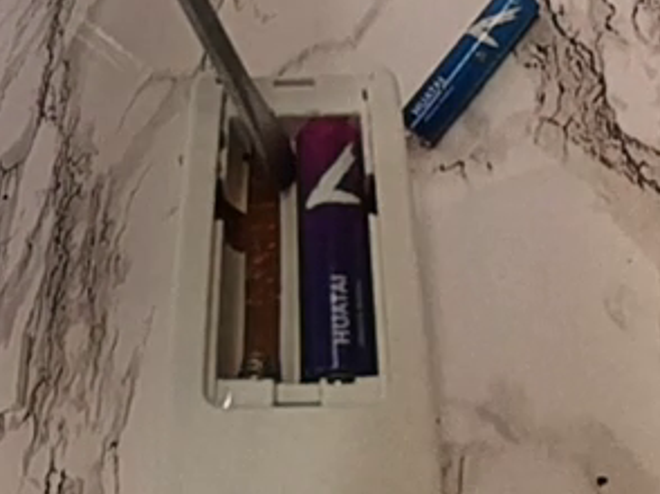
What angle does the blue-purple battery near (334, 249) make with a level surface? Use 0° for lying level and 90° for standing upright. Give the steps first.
Ends: upper (330, 118); lower (337, 380)
Axis, lower to upper (right, down, forward): x=-0.02, y=-0.87, z=0.49
Up: x=-0.58, y=-0.40, z=-0.71
Result: 1 deg
